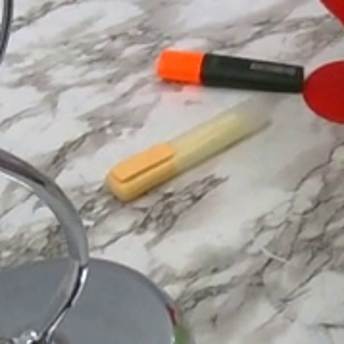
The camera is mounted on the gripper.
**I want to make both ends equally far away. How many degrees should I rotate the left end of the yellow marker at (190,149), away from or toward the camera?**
Turn it 24 degrees away from the camera.

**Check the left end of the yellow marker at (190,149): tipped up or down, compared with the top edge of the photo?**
Down.

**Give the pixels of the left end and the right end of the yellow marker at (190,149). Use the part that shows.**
(110,191) and (269,108)

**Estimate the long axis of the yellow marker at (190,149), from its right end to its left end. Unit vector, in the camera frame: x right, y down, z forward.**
x=-0.81, y=0.45, z=-0.37

